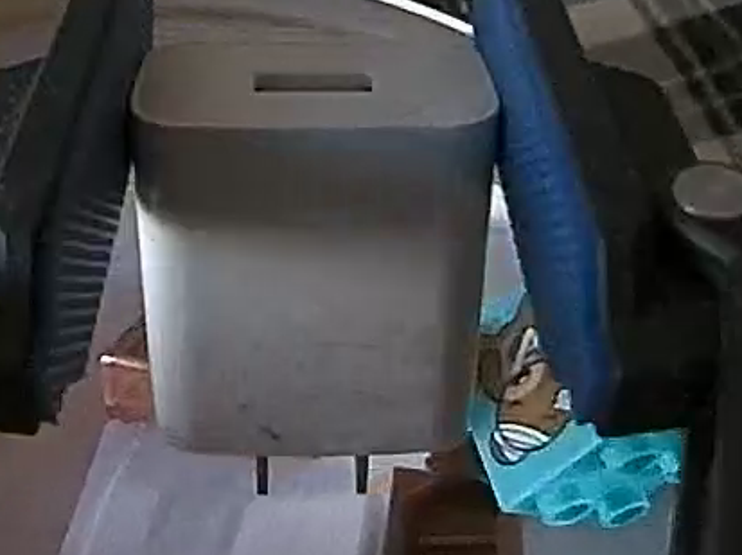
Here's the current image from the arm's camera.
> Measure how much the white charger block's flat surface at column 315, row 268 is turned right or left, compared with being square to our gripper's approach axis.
Left by 1 degree
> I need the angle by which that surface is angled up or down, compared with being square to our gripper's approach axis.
Up by 12 degrees
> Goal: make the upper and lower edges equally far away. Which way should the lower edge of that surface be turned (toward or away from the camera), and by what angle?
Turn it toward the camera by 33 degrees
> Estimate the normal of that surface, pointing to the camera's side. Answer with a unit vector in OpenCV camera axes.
[0.04, 0.55, -0.83]
